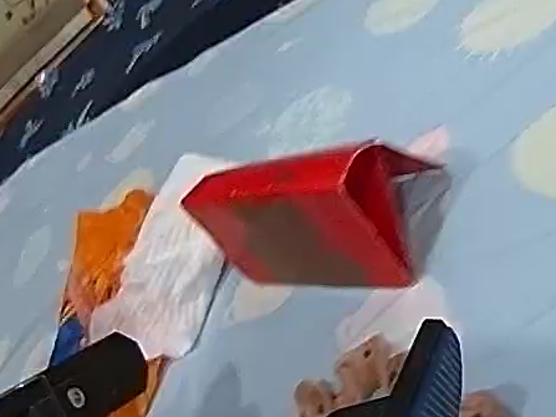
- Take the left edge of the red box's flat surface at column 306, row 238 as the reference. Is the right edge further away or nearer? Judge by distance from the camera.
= Nearer
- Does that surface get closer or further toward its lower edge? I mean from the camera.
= Further
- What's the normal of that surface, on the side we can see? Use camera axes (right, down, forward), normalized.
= x=-0.46, y=0.74, z=-0.50
